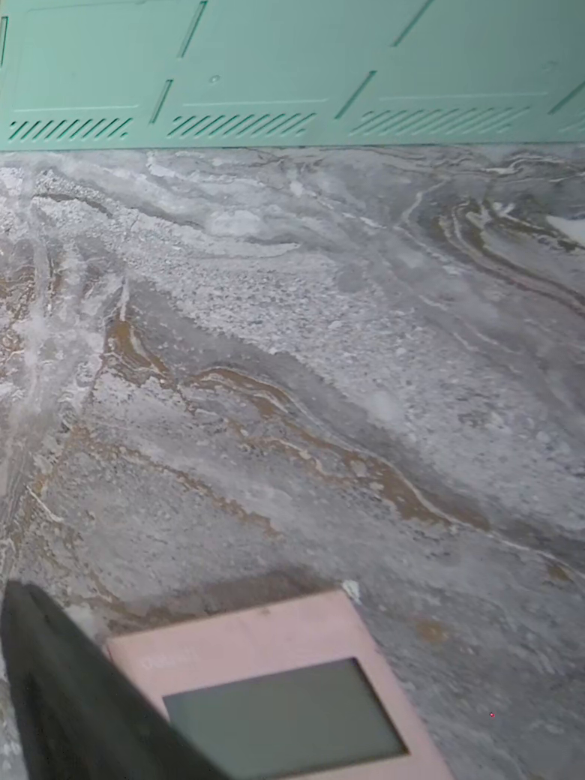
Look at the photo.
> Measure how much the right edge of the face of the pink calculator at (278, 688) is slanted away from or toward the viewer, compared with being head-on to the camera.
Away by 27 degrees.
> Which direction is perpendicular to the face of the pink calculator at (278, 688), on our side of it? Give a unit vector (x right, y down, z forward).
x=0.47, y=-0.39, z=-0.79
